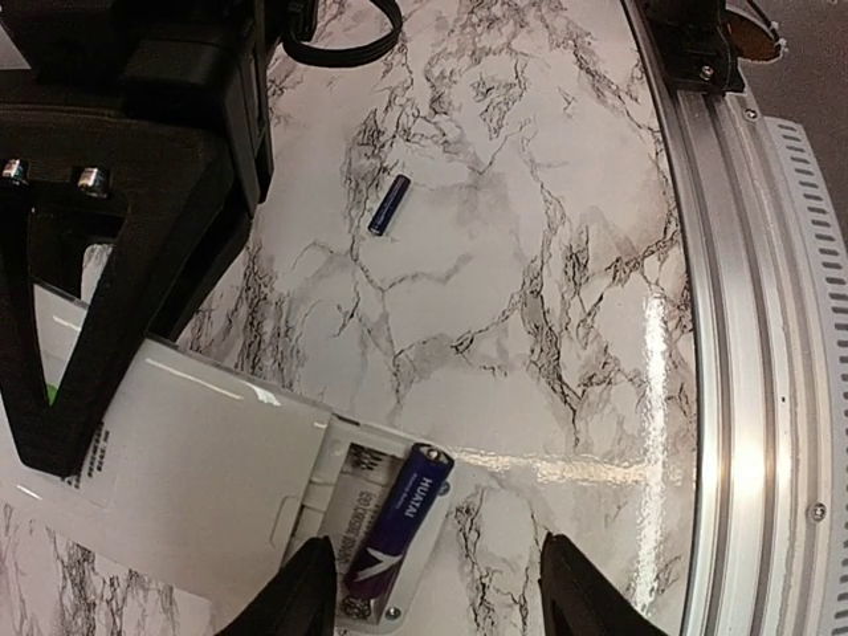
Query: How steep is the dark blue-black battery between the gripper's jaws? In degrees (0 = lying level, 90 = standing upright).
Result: 15 degrees
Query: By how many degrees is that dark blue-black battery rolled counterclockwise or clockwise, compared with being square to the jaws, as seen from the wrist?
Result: 28 degrees clockwise
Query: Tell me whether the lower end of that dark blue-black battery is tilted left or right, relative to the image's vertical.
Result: left
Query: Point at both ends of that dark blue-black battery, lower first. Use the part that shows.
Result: [356, 600] and [436, 449]
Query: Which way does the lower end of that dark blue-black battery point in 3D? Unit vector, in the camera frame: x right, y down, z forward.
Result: [-0.42, 0.90, 0.04]
